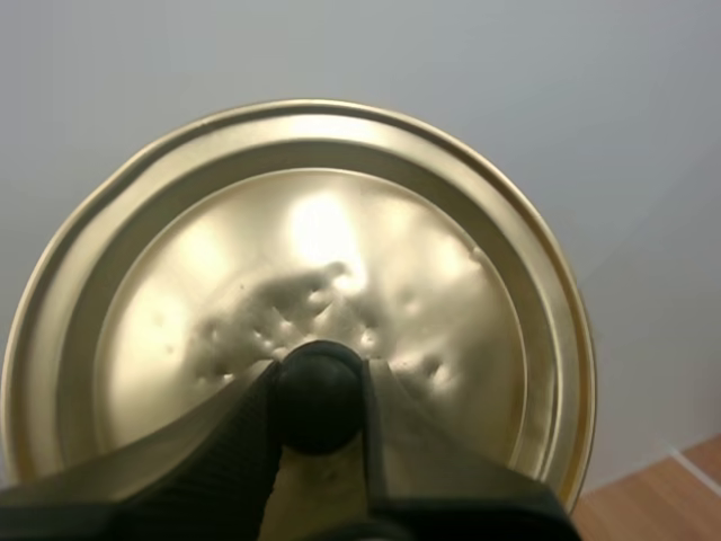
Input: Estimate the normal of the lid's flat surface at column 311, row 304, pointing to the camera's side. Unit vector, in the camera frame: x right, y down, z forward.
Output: x=0.02, y=-0.10, z=-0.99
